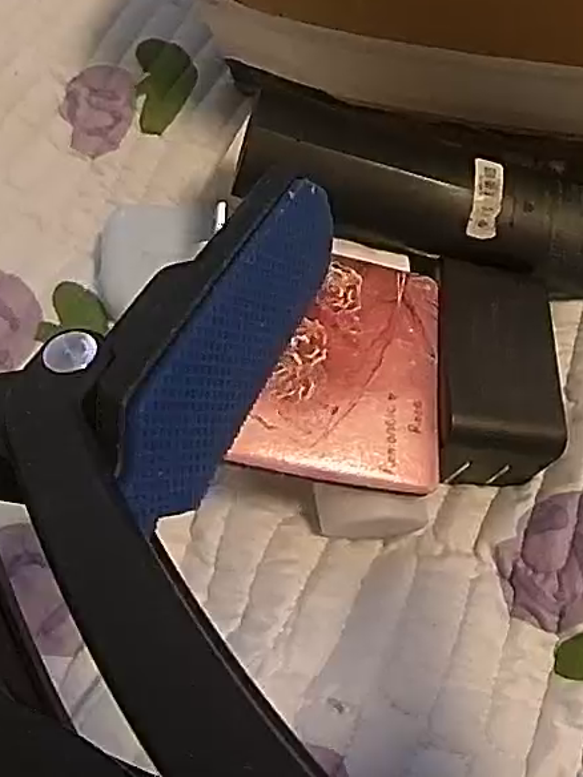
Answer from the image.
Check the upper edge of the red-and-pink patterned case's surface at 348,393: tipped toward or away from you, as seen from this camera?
Away
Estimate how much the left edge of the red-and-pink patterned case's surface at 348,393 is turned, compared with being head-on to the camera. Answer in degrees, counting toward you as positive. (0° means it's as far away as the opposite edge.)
-2
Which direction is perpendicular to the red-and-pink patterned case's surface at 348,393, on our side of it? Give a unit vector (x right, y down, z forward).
x=-0.08, y=-0.32, z=-0.94
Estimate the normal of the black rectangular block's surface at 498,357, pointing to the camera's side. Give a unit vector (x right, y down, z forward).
x=0.04, y=-0.43, z=-0.90
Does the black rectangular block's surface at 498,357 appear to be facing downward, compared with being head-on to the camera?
No
